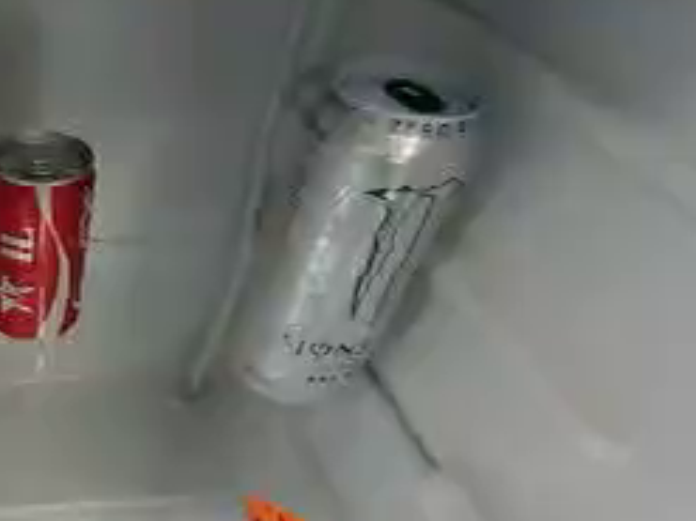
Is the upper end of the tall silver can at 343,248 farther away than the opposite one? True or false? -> False
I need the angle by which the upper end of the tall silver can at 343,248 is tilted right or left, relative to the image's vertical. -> Right by 29 degrees
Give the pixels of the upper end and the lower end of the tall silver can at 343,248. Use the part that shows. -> 436,77 and 263,394
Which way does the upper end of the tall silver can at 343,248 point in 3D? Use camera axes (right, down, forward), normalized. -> x=0.37, y=-0.79, z=-0.49
